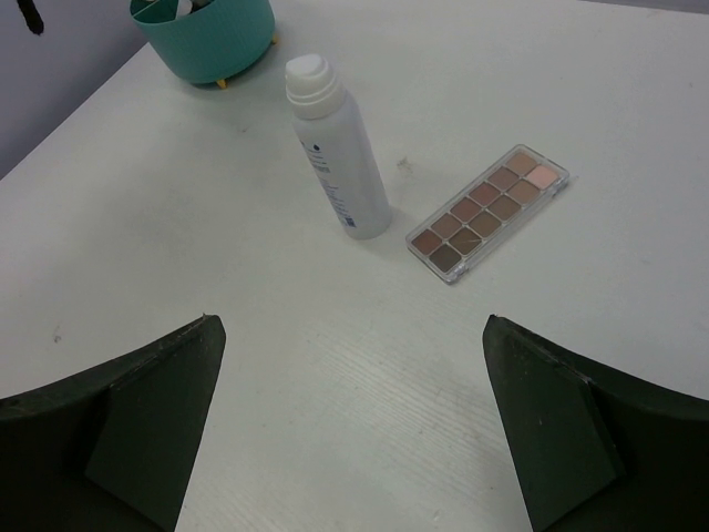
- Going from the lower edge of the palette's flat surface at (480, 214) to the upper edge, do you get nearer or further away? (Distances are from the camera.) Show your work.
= Normal (right, down, forward): (-0.24, -0.48, -0.84)
Result: further away
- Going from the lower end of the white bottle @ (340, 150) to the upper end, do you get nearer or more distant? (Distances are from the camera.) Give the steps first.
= Ends: upper (300, 56); lower (376, 236)
Axis, lower to upper (right, down, forward): (-0.28, -0.51, -0.81)
Result: nearer
